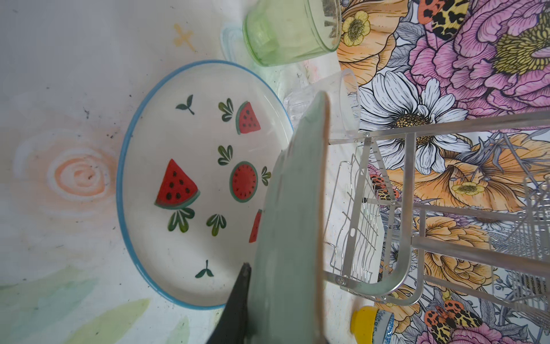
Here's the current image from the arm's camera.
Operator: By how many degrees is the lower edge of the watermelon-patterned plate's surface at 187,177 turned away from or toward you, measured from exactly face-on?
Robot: away by 1°
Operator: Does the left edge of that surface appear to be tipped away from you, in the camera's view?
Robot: no
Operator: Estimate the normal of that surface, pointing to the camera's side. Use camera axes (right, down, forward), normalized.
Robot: [0.79, 0.00, -0.61]
